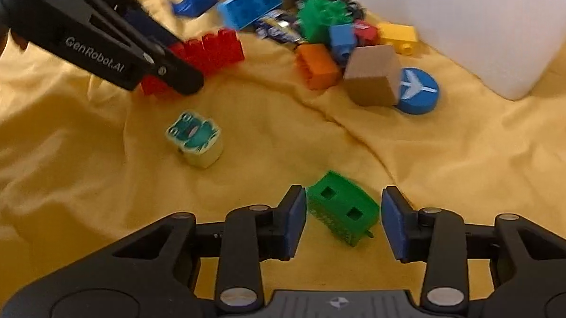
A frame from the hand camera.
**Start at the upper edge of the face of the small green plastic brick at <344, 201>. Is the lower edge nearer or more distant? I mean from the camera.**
nearer

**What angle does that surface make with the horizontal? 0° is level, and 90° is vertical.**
3 degrees

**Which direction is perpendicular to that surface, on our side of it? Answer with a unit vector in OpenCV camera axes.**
[-0.05, -0.51, -0.86]

